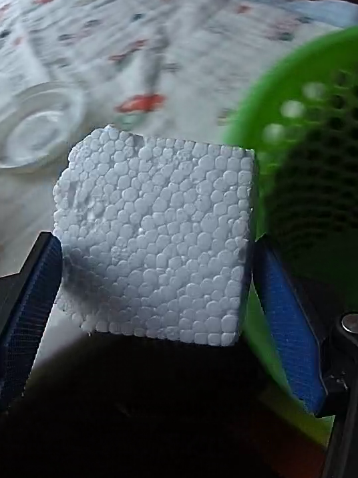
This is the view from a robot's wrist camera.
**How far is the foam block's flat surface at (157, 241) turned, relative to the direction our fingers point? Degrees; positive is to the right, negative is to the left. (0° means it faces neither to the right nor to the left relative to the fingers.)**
-14

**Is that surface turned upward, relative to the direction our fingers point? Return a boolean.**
true

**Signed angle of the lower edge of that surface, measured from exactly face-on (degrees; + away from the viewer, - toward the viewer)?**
0

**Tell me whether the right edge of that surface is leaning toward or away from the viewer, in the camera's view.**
toward

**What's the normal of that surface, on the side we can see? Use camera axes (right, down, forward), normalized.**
x=-0.16, y=0.00, z=-0.99

